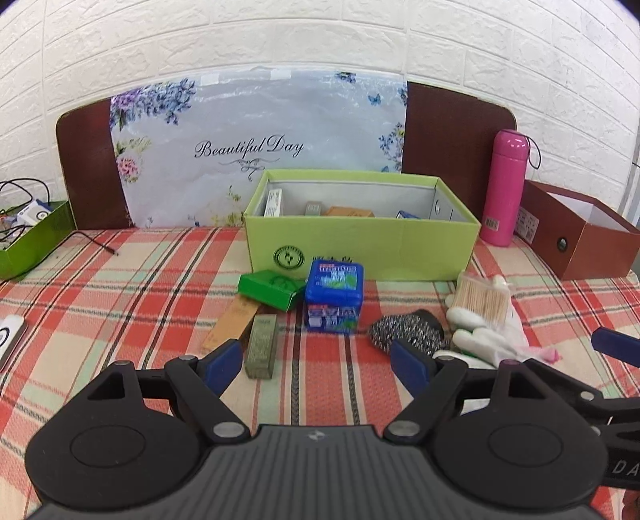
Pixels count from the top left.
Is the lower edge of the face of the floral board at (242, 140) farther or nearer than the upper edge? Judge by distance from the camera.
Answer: farther
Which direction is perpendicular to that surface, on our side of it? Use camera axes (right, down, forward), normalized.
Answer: [0.02, 0.55, -0.83]
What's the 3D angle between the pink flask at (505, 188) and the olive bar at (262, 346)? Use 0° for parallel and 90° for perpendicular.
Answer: 80°
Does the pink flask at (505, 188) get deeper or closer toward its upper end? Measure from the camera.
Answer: closer
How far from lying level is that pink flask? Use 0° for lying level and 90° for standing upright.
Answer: 83°
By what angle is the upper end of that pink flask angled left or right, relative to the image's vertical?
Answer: 10° right
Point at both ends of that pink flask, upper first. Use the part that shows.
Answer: (514, 130) and (493, 245)
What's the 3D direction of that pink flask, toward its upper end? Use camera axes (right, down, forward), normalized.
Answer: [0.00, -0.88, -0.48]
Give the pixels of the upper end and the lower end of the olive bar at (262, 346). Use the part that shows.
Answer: (266, 313) and (257, 379)
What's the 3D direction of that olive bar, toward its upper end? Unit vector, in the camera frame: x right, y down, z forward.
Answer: [-0.01, -0.63, 0.78]
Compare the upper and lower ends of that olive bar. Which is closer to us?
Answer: the lower end
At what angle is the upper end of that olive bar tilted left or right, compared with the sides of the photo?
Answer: 8° right
